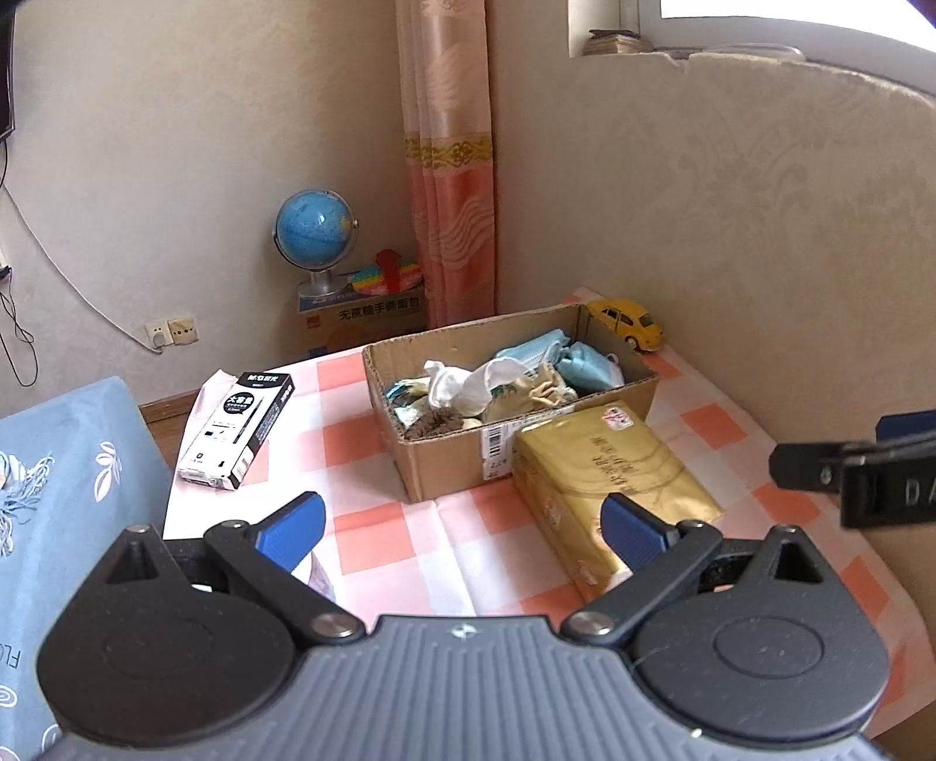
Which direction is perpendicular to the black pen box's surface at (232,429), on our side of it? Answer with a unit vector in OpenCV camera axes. (0.01, -0.80, -0.60)
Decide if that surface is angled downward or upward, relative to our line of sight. upward
